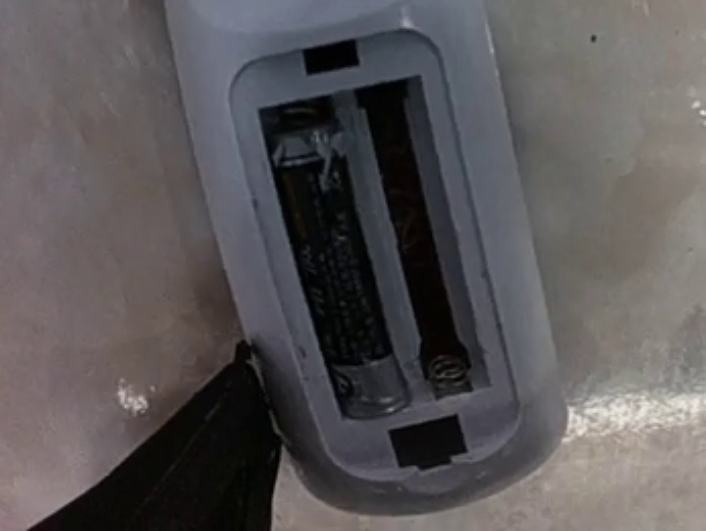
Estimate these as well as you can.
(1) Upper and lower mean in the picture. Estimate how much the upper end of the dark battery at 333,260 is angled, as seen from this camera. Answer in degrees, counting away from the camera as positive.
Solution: -17
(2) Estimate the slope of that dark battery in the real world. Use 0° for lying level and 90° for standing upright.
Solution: 0 degrees
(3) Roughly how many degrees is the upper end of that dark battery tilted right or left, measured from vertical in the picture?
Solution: 14 degrees left
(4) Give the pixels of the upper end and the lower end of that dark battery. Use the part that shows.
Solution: 298,102 and 375,416
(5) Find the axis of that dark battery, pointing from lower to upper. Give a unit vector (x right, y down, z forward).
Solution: x=-0.22, y=-0.93, z=-0.29
